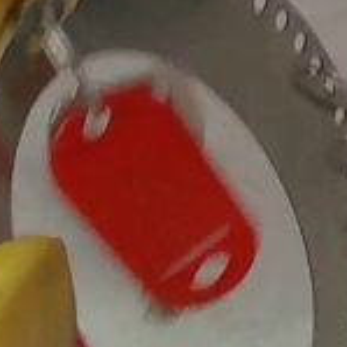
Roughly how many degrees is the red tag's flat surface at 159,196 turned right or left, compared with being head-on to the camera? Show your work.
Normal (right, down, forward): x=0.28, y=0.38, z=-0.88
Result: 17 deg right
